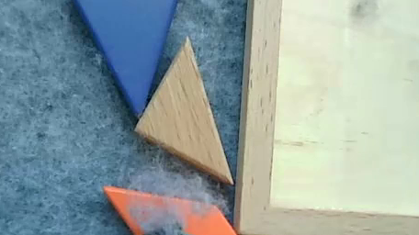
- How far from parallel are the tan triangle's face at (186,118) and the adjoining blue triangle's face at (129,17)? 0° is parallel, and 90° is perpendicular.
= 3°
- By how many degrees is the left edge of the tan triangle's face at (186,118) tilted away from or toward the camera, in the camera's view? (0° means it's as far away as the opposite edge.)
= 6° toward
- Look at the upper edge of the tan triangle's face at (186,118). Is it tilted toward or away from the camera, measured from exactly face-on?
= away
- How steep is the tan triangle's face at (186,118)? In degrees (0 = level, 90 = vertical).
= 2°
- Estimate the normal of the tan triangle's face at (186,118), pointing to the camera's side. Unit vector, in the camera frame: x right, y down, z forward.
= x=0.16, y=-0.22, z=-0.96
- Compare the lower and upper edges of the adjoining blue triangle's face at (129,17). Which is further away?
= upper
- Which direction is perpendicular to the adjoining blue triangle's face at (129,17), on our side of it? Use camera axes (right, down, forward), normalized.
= x=0.21, y=-0.21, z=-0.96
